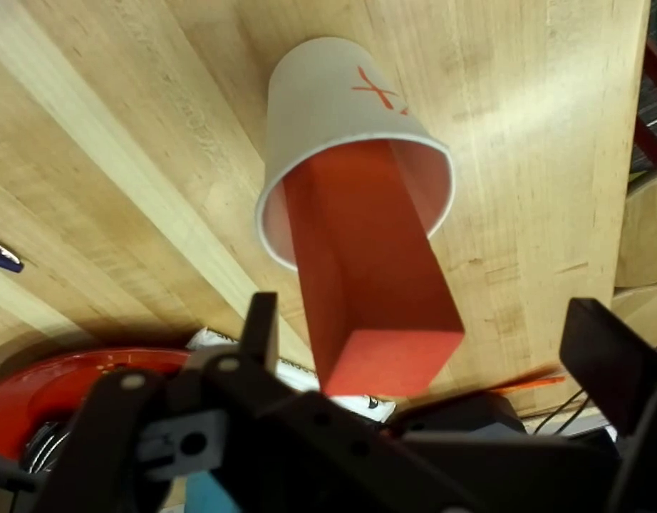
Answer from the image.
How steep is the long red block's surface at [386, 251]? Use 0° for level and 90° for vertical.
90°
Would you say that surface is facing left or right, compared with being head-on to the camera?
Right
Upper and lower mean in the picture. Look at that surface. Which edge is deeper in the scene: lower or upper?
Upper
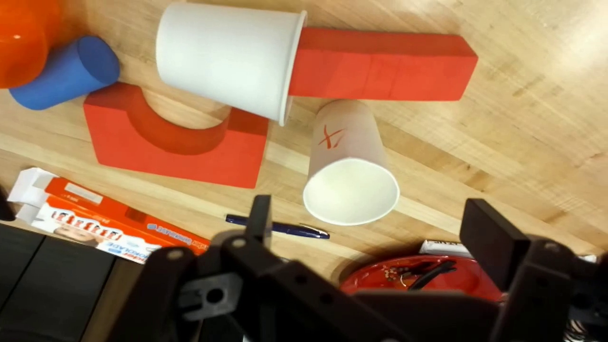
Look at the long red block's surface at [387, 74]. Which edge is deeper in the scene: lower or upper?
Lower
